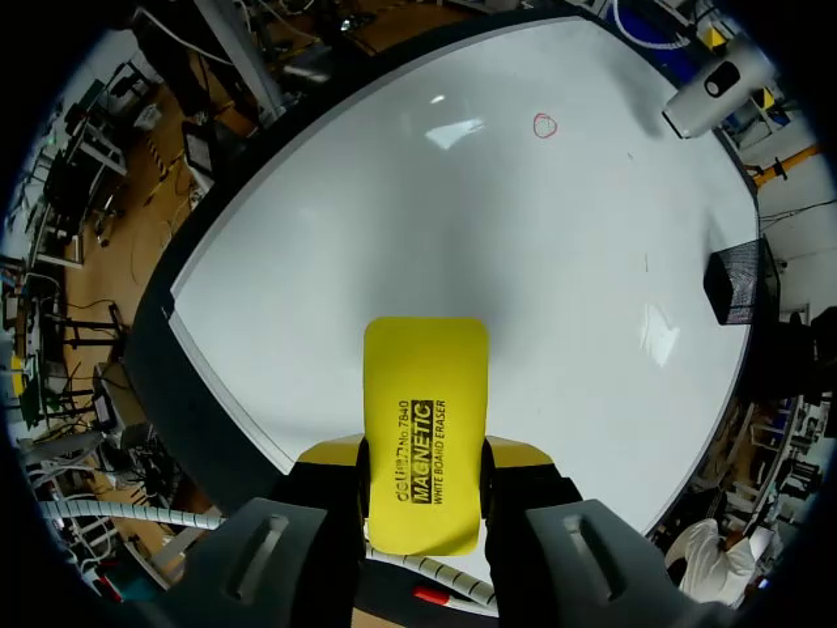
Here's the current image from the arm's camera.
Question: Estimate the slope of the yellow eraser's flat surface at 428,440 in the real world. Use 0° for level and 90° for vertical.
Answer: 7 deg

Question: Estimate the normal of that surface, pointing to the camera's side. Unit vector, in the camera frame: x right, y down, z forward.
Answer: (-0.03, -0.19, -0.98)

